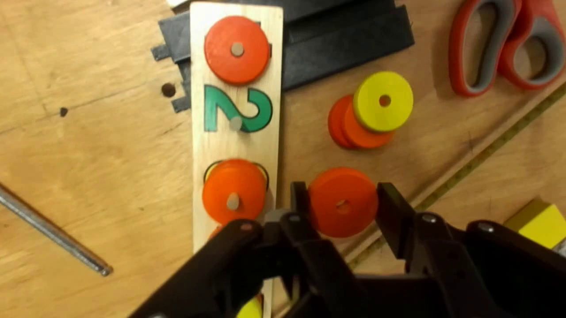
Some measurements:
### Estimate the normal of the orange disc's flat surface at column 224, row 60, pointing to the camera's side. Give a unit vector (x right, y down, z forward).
x=0.11, y=0.17, z=-0.98

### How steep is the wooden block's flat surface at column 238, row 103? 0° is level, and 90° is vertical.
6 degrees.

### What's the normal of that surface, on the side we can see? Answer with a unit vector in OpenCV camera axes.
x=0.10, y=0.21, z=-0.97

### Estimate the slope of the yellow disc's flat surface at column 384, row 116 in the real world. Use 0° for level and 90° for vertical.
2 degrees.

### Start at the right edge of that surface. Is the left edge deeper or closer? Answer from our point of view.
Closer.

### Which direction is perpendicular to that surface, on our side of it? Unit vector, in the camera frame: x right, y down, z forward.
x=0.08, y=0.09, z=-0.99

